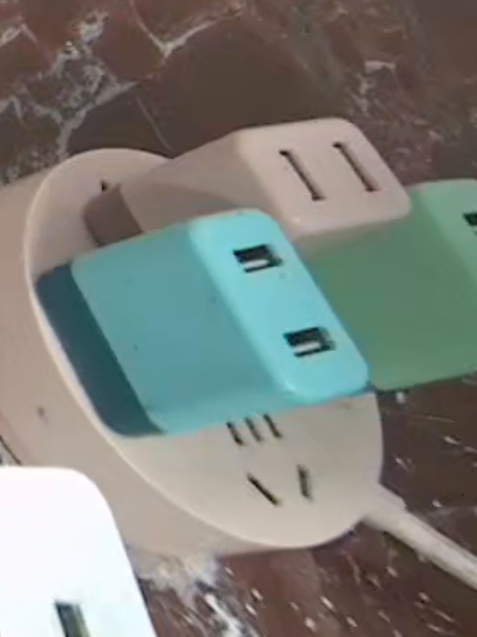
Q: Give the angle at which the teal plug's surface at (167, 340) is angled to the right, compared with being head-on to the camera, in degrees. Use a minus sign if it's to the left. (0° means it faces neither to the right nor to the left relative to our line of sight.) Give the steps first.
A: Normal (right, down, forward): [-0.54, 0.21, -0.82]
Result: -36
